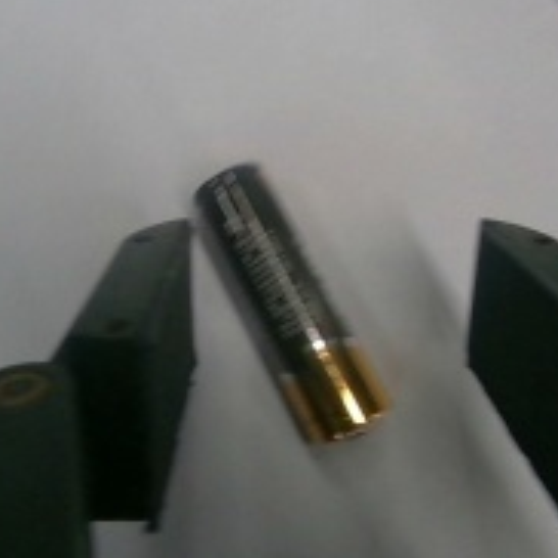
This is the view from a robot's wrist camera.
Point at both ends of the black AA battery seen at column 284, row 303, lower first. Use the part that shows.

column 350, row 438 and column 220, row 172

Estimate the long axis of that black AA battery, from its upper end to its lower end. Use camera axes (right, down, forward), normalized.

(0.44, 0.90, -0.05)

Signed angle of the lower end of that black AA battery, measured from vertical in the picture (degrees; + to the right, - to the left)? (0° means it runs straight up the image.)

26

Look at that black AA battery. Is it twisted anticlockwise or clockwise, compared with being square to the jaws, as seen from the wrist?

Anticlockwise.

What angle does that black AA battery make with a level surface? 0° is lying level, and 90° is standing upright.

7°.

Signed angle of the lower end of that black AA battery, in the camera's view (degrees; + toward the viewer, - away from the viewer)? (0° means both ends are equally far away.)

1

